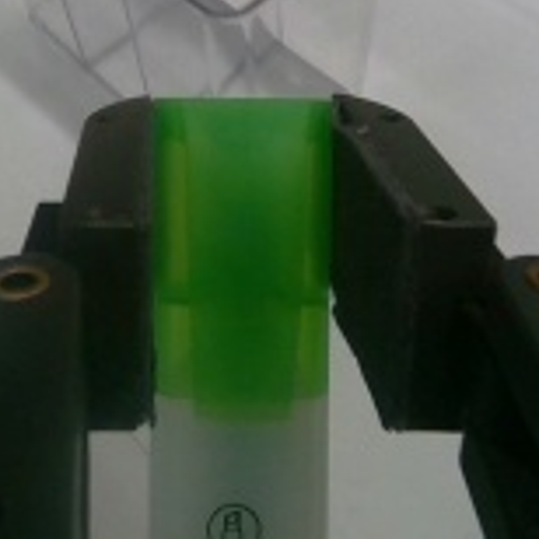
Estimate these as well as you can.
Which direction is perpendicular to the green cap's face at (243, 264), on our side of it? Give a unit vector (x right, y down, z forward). x=0.10, y=0.18, z=-0.98
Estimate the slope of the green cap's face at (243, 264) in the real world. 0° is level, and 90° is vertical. 35 degrees
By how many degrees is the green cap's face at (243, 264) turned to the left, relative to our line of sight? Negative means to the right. -4
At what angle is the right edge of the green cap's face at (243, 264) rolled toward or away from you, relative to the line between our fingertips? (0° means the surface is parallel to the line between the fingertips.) toward by 2 degrees
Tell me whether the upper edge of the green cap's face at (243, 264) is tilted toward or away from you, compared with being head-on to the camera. toward
